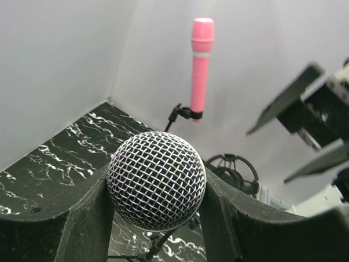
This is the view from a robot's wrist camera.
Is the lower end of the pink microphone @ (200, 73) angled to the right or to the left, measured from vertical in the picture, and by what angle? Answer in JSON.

{"direction": "left", "degrees": 5}

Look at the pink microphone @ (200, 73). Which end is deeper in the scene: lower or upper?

lower

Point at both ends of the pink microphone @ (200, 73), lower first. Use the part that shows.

(195, 121) and (204, 18)

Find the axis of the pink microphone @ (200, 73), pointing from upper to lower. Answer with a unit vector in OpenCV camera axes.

(-0.02, 0.82, 0.57)

